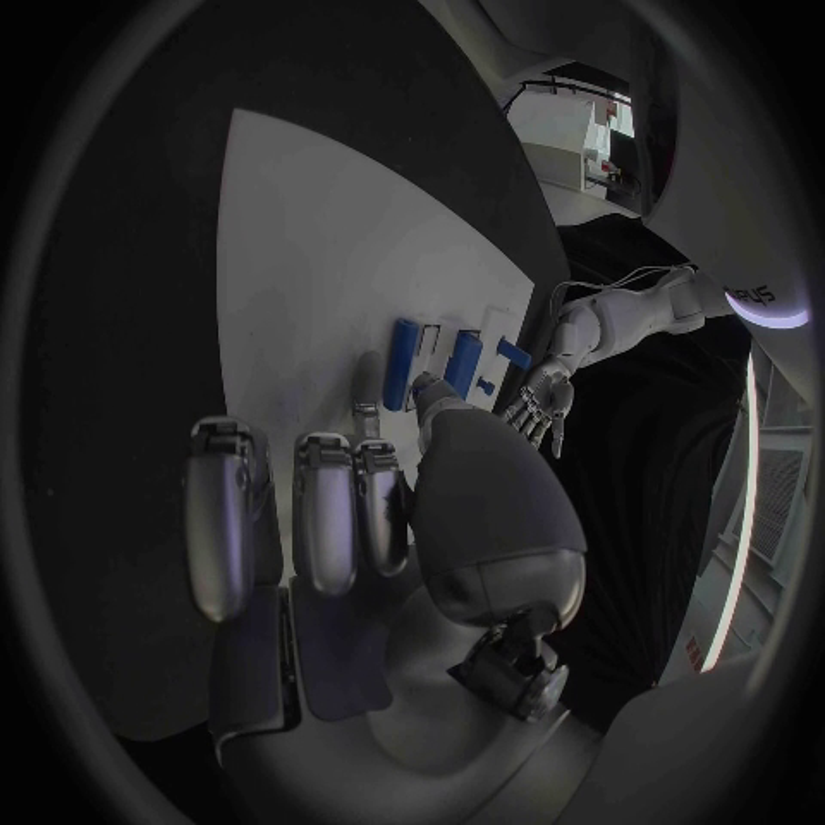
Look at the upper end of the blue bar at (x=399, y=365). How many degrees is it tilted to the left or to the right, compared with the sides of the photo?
to the right by 11 degrees
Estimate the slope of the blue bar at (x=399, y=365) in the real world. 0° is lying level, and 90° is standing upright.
2 degrees
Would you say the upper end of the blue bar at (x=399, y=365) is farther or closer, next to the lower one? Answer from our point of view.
closer
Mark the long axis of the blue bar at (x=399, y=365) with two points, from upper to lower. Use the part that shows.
(x=408, y=320) and (x=390, y=410)
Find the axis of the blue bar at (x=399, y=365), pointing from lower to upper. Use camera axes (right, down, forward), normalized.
(0.25, -0.85, -0.46)
